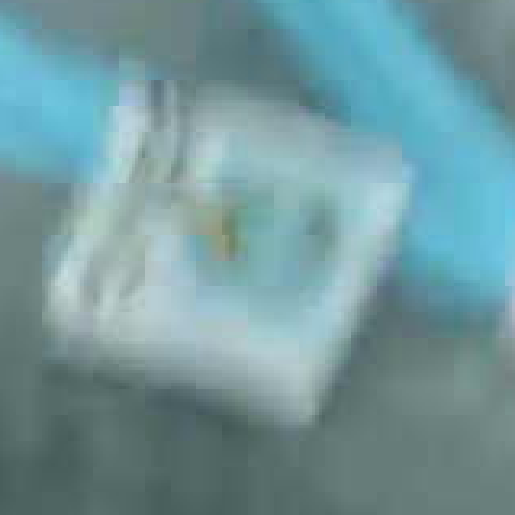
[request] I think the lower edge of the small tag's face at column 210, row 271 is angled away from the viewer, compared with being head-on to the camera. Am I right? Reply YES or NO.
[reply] NO
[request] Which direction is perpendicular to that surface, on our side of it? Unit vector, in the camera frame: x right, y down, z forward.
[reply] x=0.09, y=-0.25, z=-0.97
